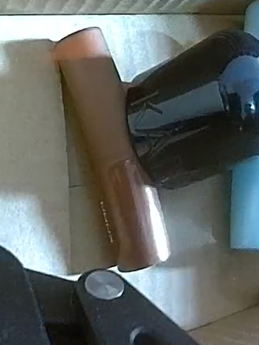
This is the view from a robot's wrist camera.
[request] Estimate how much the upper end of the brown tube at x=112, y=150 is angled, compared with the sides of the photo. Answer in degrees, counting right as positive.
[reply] -17
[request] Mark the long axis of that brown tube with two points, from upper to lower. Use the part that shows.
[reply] x=71, y=34 and x=144, y=267
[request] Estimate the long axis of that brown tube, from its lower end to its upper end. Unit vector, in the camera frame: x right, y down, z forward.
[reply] (-0.32, -0.95, -0.03)
